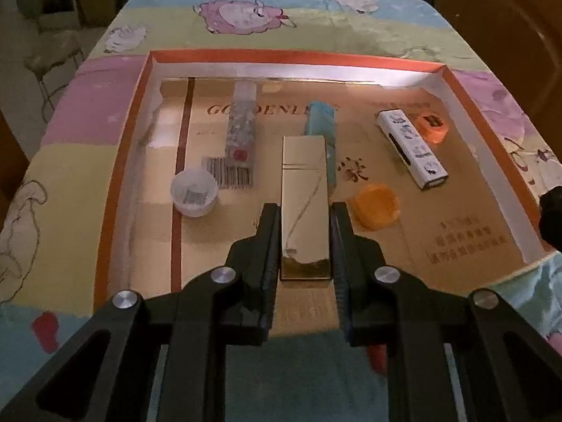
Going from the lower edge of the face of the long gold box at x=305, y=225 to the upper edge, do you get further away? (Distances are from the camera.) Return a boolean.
true

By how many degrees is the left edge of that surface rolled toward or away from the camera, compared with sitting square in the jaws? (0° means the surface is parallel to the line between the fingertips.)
1 deg toward the camera

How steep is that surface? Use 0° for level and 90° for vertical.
10 deg

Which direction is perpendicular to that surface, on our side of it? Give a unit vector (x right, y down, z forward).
x=-0.03, y=-0.42, z=-0.91

